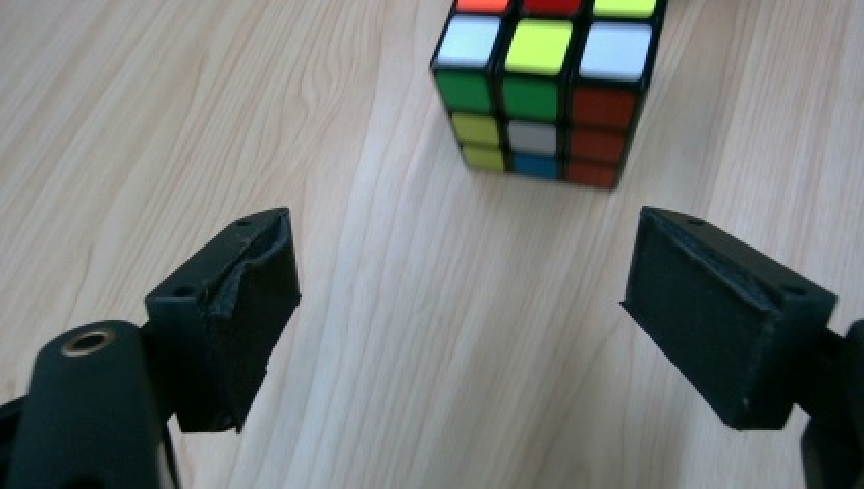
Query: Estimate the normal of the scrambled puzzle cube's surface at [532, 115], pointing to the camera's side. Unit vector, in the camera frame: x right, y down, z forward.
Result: (-0.32, 0.90, -0.31)
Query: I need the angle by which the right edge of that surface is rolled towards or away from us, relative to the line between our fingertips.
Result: towards us by 18°
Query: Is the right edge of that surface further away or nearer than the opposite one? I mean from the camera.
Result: nearer
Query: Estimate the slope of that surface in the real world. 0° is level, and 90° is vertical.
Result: 87°
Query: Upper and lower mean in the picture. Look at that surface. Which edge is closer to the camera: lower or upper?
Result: the upper edge
